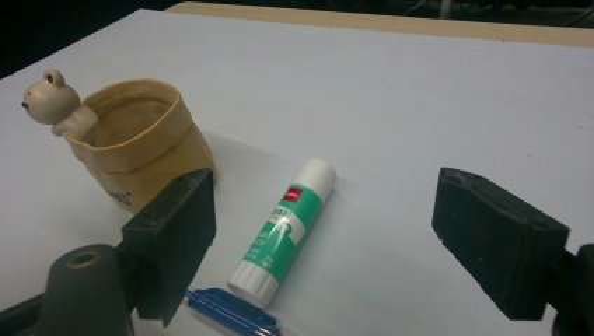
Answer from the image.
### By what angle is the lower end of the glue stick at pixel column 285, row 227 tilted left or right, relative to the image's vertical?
Left by 30°.

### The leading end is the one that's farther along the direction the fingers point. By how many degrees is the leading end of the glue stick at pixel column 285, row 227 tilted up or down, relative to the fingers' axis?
Up by 35°.

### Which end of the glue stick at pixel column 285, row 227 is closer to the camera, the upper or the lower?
Lower.

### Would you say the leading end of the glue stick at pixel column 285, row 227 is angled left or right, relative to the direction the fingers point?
Right.

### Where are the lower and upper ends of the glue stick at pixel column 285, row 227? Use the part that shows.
column 244, row 300 and column 323, row 161

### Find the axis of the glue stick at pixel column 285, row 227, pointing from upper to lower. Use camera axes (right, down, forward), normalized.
[-0.44, 0.70, -0.56]

